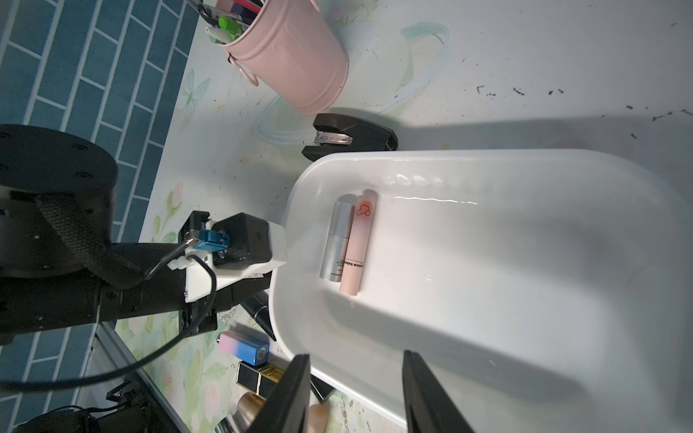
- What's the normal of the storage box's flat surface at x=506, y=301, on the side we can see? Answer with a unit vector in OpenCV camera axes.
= x=-0.51, y=-0.20, z=-0.84
